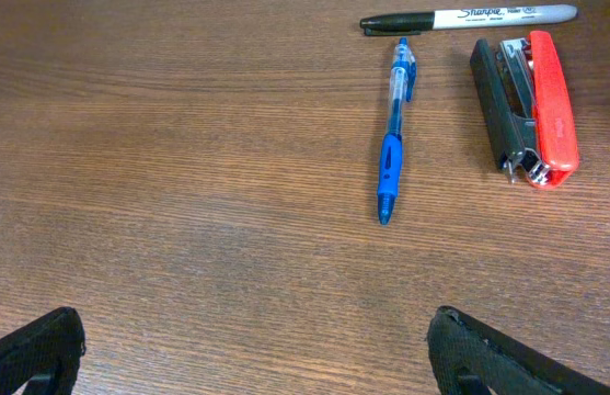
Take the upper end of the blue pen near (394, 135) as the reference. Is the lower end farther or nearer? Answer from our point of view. Nearer.
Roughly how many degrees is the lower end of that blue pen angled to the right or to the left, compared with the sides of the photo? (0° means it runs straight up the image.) Left by 7°.
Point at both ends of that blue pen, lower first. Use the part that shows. (382, 224) and (406, 37)
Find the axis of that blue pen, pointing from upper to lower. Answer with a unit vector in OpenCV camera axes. [-0.21, 0.85, -0.48]
